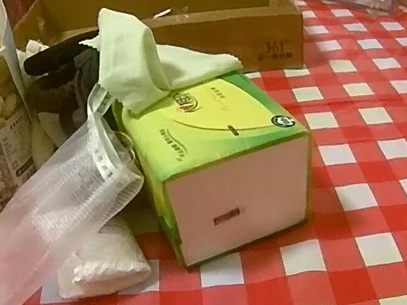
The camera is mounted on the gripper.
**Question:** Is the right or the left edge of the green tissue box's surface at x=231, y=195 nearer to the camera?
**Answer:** Left

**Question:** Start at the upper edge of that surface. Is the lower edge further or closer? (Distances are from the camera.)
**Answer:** Further

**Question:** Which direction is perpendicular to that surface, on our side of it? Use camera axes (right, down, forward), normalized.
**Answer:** (0.39, 0.49, -0.78)

